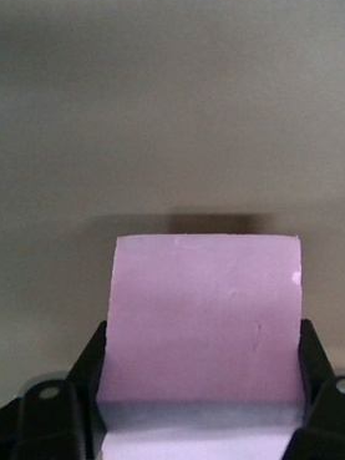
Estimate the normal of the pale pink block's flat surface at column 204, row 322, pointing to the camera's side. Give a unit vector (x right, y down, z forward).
(-0.12, -0.36, -0.93)
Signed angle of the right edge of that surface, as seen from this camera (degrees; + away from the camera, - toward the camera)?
-4
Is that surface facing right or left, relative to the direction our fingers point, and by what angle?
0 degrees.
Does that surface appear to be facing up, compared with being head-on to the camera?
Yes.
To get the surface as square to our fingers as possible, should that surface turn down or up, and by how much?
Turn it 35 degrees down.
